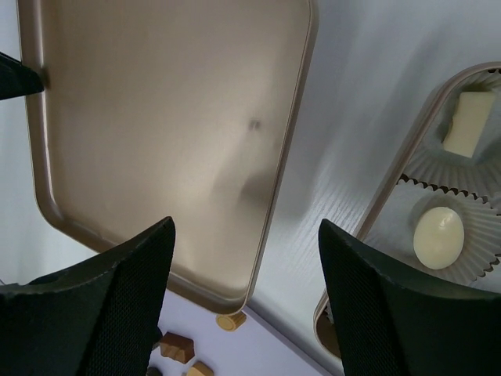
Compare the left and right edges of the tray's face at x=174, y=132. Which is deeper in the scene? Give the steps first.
Normal (right, down, forward): [-0.40, 0.25, -0.88]
Result: left
